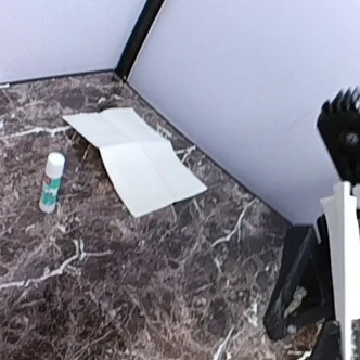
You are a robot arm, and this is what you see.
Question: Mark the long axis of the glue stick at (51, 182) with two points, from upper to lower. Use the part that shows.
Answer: (57, 152) and (46, 212)

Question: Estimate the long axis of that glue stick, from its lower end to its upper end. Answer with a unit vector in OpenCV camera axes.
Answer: x=0.36, y=-0.74, z=-0.56

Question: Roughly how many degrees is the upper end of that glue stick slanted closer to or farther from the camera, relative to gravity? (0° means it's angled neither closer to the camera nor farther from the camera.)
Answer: farther from the camera by 2 degrees

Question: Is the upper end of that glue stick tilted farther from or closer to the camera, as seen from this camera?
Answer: closer to the camera

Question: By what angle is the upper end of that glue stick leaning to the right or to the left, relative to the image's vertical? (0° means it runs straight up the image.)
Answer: to the right by 11 degrees

